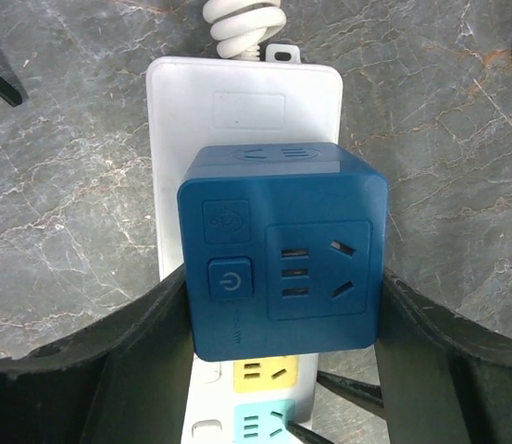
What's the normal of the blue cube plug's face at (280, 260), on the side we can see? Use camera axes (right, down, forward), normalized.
[0.04, 0.34, -0.94]
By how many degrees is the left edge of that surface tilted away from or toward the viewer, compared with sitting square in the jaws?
7 degrees toward
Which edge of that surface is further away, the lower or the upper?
Lower
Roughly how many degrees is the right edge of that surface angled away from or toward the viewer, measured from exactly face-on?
6 degrees away
